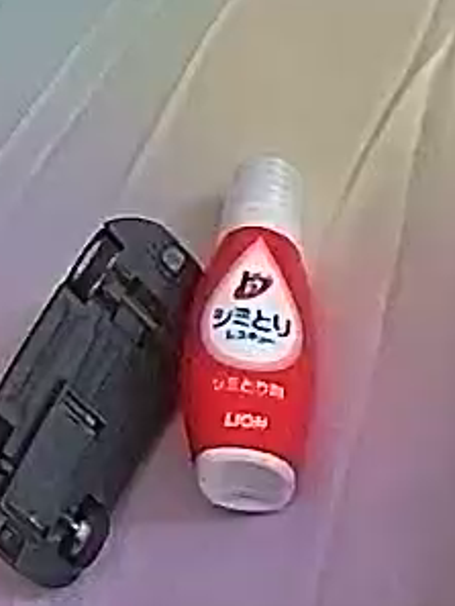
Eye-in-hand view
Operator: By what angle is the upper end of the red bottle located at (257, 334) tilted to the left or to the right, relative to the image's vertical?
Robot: Right by 1 degree.
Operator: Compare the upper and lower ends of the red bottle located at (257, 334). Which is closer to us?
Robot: Lower.
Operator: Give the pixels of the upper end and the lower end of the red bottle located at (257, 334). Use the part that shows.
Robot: (267, 157) and (259, 512)
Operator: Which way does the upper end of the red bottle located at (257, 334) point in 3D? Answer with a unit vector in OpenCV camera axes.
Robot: x=0.07, y=-0.79, z=0.60
